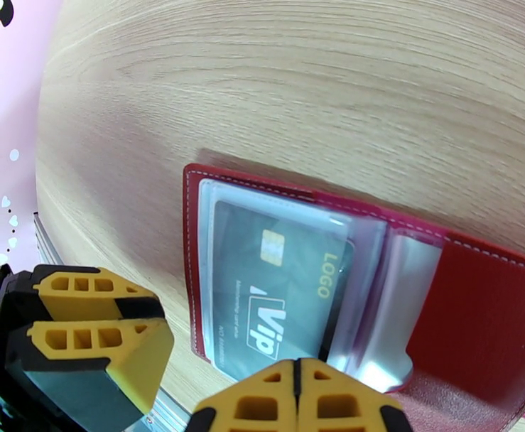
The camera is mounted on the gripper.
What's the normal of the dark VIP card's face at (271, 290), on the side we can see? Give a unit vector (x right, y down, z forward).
x=-0.57, y=0.19, z=-0.80
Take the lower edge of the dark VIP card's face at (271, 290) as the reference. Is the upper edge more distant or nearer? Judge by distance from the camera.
nearer
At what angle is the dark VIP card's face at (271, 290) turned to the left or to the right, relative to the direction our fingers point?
30° left
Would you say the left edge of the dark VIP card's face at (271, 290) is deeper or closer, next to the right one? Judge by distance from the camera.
deeper
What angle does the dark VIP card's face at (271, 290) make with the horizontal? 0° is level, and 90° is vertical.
1°
